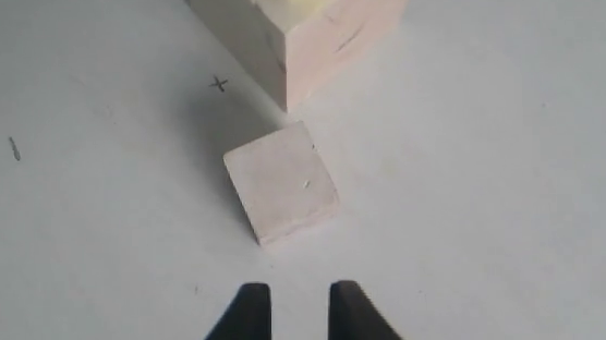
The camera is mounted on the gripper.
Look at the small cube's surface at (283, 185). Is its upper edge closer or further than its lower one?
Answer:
further
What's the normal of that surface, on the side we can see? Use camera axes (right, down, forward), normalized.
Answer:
x=0.02, y=-0.28, z=-0.96
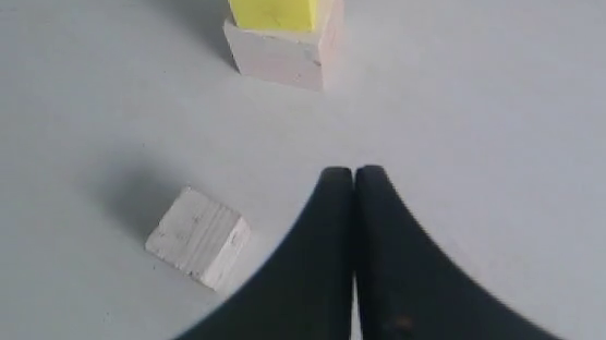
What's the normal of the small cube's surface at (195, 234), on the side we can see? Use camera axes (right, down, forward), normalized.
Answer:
x=-0.10, y=-0.30, z=-0.95
